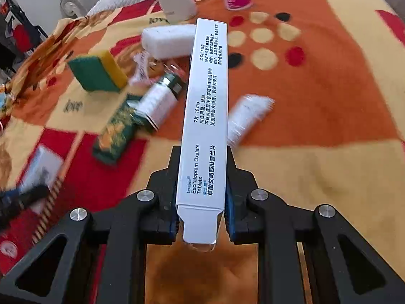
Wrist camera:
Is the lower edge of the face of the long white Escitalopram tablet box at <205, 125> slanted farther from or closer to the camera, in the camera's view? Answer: Closer
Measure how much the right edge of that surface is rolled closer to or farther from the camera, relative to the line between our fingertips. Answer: 7° farther
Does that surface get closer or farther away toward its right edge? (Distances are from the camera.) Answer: Farther away
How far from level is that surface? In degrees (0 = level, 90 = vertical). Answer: 30°
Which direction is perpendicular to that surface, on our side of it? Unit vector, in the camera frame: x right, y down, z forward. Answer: (0.15, -0.29, -0.94)
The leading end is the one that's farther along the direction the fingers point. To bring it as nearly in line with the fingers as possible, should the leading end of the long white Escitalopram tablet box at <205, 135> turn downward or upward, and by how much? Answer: Turn it 43° down
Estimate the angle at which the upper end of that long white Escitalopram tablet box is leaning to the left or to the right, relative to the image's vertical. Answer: 4° right
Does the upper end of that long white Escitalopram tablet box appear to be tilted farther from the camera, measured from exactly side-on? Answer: Yes
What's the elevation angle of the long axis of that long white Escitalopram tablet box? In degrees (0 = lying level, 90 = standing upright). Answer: 10°
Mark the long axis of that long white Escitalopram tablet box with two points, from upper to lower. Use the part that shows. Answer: <213, 19> and <195, 250>
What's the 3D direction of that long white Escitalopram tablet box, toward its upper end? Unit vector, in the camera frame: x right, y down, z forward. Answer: (0.08, -0.95, 0.31)
